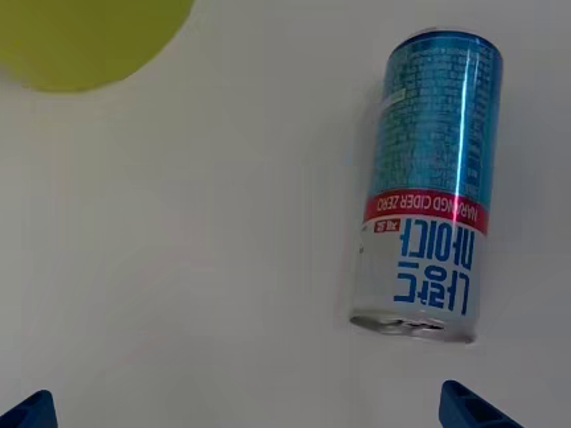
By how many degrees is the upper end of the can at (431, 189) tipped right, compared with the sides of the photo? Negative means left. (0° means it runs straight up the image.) 7
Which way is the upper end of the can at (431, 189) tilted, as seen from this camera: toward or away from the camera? away from the camera
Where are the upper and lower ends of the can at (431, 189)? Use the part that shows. (450, 29) and (413, 337)
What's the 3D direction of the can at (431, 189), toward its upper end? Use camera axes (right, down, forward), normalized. [0.18, -0.93, 0.32]
